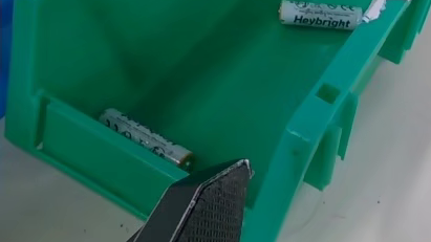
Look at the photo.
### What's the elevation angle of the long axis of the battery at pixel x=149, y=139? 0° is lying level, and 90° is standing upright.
1°

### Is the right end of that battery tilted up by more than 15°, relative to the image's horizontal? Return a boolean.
false

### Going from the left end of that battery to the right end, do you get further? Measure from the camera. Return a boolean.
false

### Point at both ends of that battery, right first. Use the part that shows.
x=193, y=164 and x=102, y=113

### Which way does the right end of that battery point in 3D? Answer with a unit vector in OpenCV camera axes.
x=0.79, y=0.43, z=-0.43

